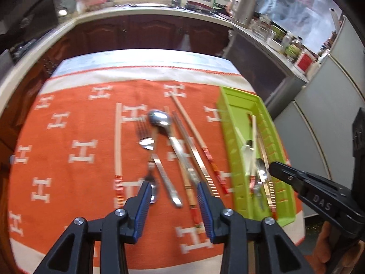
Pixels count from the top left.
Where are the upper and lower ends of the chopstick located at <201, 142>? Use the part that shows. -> <171, 92> and <228, 193>
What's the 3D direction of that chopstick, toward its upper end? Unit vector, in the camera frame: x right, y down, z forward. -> x=-0.42, y=-0.82, z=0.39
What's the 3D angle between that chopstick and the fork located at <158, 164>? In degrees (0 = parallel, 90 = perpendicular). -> 3 degrees.
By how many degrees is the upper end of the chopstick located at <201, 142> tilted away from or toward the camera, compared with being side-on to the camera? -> Away by 21 degrees.
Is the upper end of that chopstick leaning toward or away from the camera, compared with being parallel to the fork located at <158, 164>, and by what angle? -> Away by 1 degree.
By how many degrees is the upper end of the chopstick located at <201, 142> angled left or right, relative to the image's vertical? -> Left by 29 degrees.
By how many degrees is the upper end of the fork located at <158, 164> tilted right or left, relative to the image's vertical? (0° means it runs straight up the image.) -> Left by 26 degrees.
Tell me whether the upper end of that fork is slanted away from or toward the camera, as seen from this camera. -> Away.
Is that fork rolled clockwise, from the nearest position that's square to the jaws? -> No.
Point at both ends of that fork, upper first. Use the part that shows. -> <137, 119> and <180, 207>
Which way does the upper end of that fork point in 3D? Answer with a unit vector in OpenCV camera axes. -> x=-0.48, y=-0.79, z=0.38
